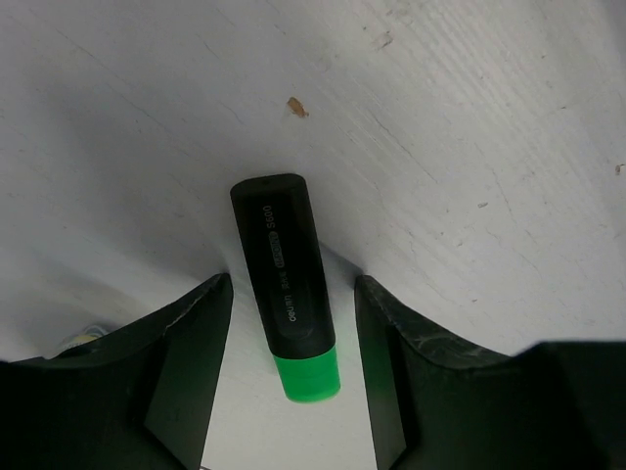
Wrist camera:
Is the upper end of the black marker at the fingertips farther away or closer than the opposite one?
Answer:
closer
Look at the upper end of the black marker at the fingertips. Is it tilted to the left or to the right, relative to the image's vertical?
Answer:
left
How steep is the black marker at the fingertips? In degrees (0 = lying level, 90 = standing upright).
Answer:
7 degrees
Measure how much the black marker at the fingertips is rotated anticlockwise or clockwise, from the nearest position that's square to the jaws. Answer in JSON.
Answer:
{"direction": "anticlockwise", "degrees": 11}
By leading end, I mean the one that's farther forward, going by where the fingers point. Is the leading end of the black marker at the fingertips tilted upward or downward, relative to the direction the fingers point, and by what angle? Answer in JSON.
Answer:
{"direction": "up", "degrees": 68}
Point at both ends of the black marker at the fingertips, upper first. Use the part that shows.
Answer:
(262,176) and (317,400)
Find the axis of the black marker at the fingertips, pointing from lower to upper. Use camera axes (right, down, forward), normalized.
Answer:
x=-0.17, y=-0.87, z=-0.46
